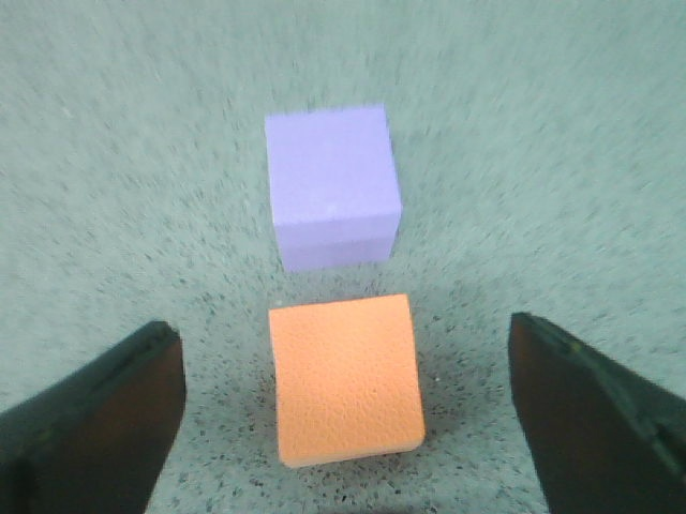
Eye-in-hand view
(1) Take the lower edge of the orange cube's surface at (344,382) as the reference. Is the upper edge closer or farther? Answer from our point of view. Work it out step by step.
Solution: Normal (right, down, forward): (0.02, -0.39, -0.92)
Result: Farther.
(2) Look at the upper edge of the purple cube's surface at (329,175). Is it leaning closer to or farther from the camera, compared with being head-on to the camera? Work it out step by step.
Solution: Normal (right, down, forward): (0.01, -0.38, -0.93)
Result: Farther from the camera.
